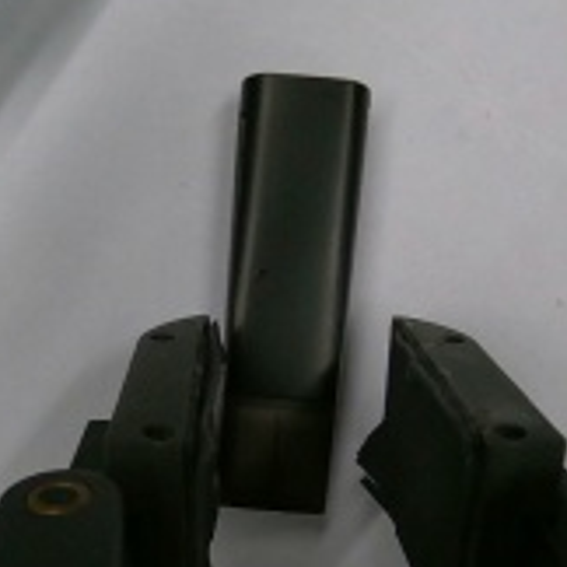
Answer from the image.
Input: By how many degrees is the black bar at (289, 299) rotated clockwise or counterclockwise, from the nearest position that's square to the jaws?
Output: 4 degrees CW
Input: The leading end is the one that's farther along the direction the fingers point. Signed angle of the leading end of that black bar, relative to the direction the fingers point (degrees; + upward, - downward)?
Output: 75
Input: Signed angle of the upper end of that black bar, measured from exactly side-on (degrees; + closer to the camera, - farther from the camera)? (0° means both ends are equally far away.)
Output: -5
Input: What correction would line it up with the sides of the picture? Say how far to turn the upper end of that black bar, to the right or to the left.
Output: turn it 4 degrees left
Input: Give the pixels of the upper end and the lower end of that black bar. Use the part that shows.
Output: (304, 77) and (274, 509)
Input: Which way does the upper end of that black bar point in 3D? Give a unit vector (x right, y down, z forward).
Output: (0.07, -0.99, 0.09)
